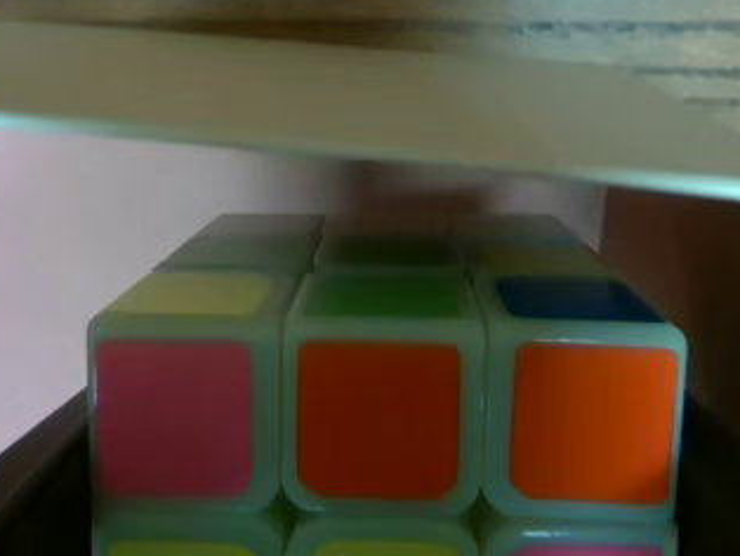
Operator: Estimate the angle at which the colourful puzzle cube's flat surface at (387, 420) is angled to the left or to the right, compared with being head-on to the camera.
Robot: 0 degrees
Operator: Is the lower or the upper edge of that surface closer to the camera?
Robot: upper
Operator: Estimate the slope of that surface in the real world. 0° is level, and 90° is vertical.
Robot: 7 degrees
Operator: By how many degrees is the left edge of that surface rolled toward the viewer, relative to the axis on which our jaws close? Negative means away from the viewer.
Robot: 0
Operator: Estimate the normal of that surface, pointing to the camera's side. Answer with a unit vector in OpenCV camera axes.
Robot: (-0.02, 0.27, -0.96)
